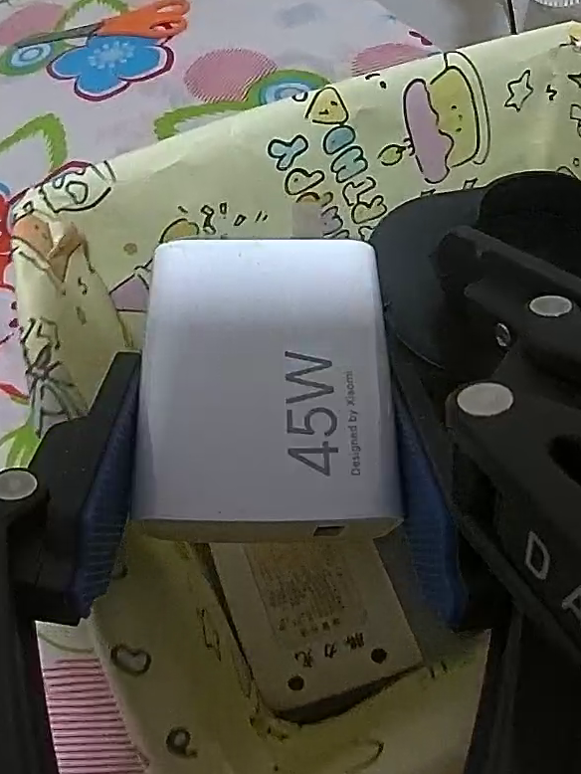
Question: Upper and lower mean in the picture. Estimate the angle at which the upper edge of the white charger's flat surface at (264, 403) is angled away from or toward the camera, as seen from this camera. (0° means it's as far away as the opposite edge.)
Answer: away by 20 degrees

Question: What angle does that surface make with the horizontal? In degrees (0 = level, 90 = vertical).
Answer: 7 degrees

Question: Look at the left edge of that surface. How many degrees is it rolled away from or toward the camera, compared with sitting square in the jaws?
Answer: away by 1 degree

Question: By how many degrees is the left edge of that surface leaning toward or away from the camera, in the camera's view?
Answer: 0 degrees

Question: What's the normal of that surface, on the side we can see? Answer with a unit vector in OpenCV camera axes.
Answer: x=0.04, y=-0.36, z=-0.93

